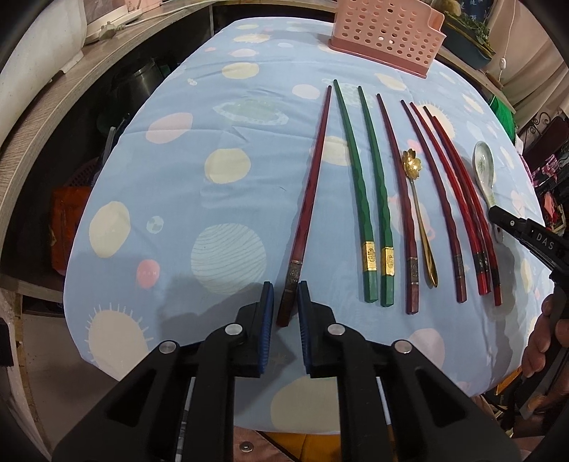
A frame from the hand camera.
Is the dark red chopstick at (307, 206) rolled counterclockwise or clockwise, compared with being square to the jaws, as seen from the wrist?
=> CW.
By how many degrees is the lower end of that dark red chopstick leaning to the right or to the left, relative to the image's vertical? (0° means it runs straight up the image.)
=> 11 degrees left.
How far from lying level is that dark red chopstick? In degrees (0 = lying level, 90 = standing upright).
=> 0 degrees.
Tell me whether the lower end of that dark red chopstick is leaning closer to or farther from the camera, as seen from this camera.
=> Closer.
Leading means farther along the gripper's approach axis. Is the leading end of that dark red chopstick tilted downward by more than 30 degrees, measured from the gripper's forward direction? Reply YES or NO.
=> NO
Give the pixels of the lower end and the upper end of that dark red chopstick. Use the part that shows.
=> (281, 326) and (329, 85)
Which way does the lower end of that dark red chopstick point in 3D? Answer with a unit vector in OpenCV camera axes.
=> (-0.22, 0.91, -0.36)
